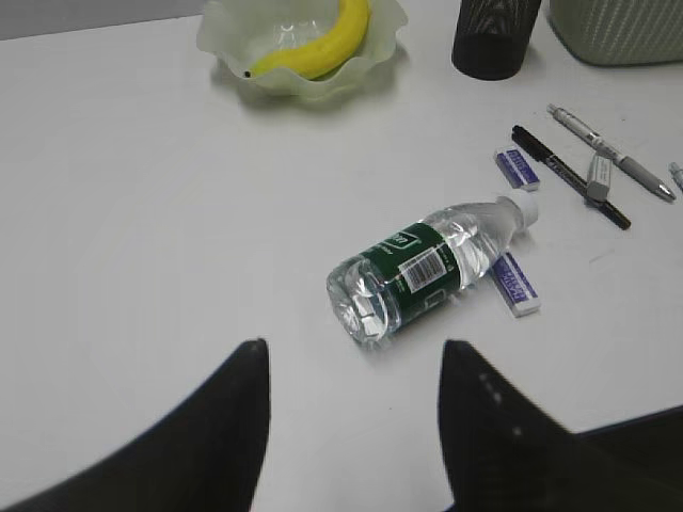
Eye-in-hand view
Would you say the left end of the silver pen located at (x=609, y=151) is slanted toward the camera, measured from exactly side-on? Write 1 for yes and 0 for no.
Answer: 0
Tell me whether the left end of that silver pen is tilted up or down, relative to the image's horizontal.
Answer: up
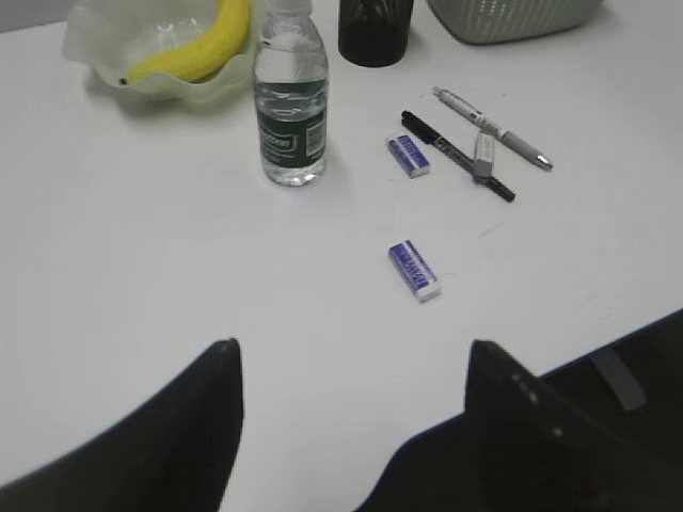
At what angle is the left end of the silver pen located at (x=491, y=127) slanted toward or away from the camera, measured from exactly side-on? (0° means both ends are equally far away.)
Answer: away by 20°
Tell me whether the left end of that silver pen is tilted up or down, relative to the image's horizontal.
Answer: up
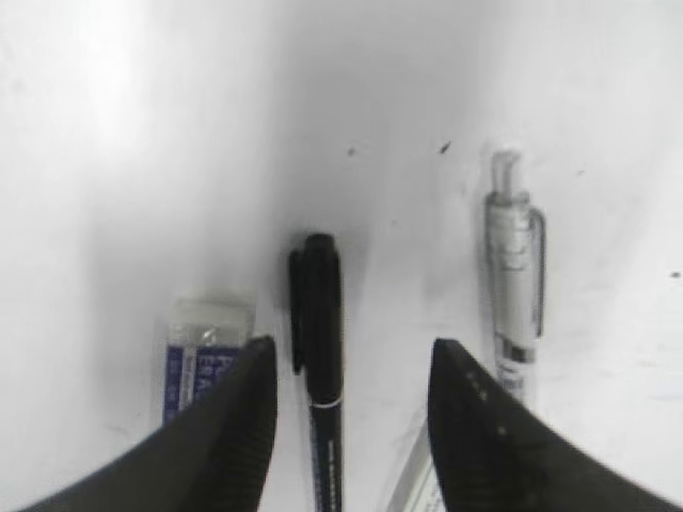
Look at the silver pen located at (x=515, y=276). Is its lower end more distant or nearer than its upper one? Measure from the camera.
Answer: more distant
